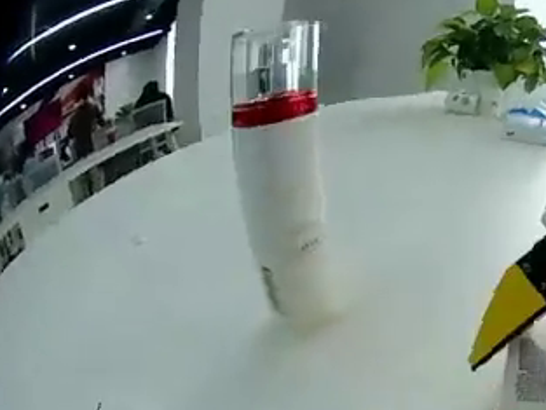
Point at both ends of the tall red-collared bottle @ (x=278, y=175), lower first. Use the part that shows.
(x=304, y=328) and (x=280, y=22)

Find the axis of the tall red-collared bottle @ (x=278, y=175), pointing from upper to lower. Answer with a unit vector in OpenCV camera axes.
[0.17, 0.95, 0.27]

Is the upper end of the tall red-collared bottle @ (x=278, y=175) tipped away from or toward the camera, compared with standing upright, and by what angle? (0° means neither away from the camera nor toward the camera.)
away by 4 degrees

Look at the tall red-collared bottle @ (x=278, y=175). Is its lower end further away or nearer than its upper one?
further away

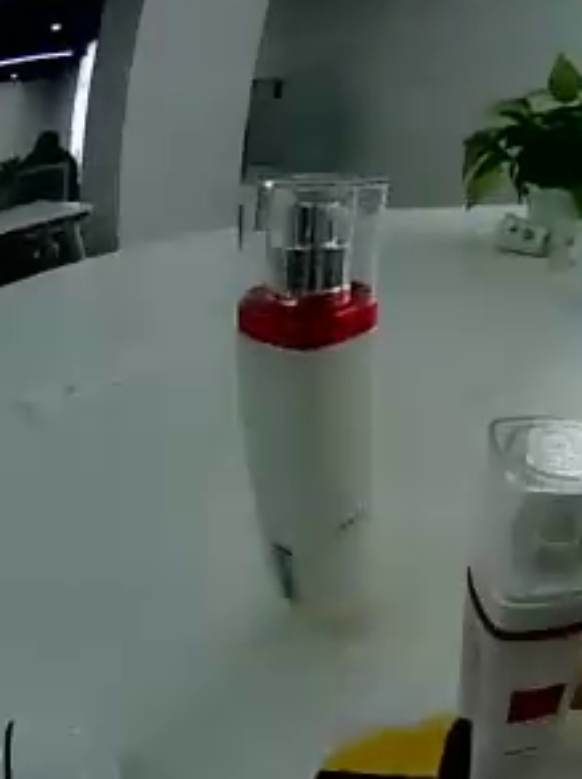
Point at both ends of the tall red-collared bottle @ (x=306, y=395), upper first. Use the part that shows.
(x=320, y=177) and (x=320, y=614)

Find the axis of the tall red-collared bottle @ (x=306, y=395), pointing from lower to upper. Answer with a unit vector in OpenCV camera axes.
[-0.02, -0.94, -0.34]

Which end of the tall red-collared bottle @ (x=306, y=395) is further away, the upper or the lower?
lower

